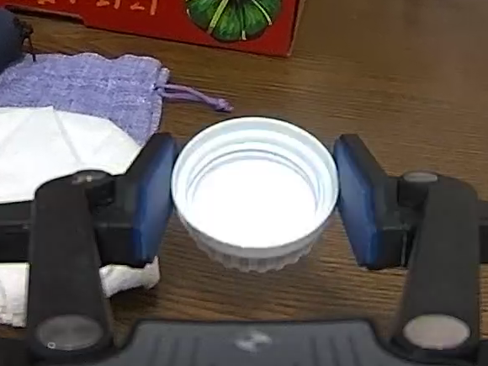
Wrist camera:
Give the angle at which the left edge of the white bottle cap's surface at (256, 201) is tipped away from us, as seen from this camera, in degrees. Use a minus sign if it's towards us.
-3
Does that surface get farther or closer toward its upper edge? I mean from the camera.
Farther.
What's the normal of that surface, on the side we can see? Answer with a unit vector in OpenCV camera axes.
x=0.03, y=-0.54, z=-0.84
